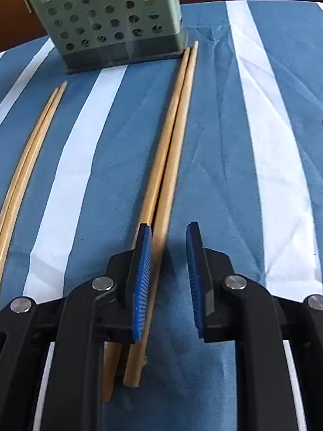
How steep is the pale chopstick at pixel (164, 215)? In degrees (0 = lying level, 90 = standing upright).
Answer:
1 degree
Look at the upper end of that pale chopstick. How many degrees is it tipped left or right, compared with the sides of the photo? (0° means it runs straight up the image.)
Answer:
10 degrees right
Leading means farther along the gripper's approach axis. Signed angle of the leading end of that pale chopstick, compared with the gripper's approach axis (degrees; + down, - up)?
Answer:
-41
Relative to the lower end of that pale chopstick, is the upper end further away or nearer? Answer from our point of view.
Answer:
Further away
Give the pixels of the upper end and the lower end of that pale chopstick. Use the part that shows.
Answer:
(194, 41) and (133, 387)
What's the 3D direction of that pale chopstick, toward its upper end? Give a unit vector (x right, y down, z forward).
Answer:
x=0.16, y=-0.91, z=0.39
